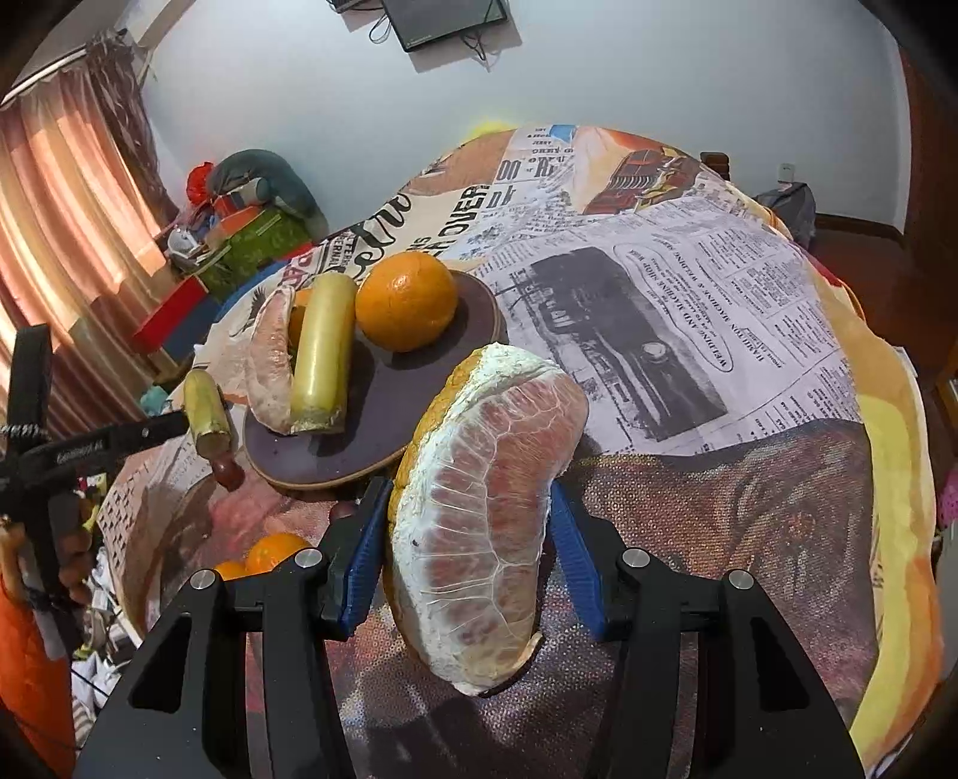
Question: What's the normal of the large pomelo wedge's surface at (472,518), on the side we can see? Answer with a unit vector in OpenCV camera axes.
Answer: [0.43, -0.30, -0.85]

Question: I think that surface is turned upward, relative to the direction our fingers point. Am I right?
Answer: yes

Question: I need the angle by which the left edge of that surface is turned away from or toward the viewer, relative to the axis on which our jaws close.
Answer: toward the viewer by 24 deg

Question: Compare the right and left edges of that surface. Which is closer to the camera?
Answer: the left edge

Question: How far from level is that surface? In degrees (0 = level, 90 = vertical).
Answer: 45 deg

